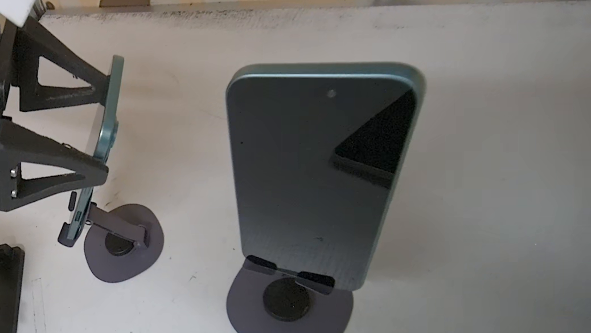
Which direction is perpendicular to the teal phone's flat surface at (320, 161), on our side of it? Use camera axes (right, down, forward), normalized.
(-0.27, 0.70, -0.66)

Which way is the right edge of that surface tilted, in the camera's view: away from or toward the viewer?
Toward.

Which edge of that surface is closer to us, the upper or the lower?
Upper.

